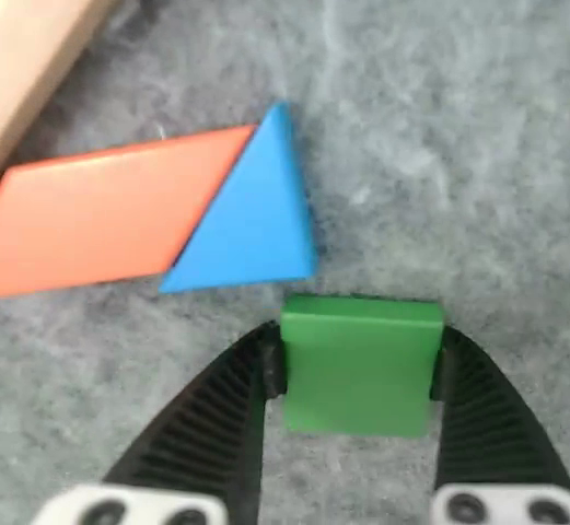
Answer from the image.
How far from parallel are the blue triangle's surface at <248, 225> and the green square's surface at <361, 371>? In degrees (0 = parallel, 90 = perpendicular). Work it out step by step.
Normal (right, down, forward): (-0.16, 0.41, -0.90)
Other normal: (-0.16, 0.47, -0.87)
Result: 4°.
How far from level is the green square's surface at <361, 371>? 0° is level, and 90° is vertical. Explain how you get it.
Normal (right, down, forward): (-0.16, 0.47, -0.87)
Up: (-0.12, 0.43, -0.90)
Result: 4°.
